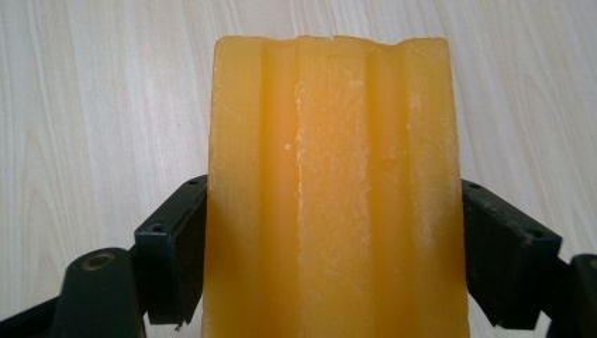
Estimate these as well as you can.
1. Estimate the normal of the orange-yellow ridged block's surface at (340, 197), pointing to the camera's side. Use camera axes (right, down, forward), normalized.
x=-0.02, y=-0.11, z=-0.99
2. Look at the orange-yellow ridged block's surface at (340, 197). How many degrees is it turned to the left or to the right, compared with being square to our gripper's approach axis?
2° to the left.
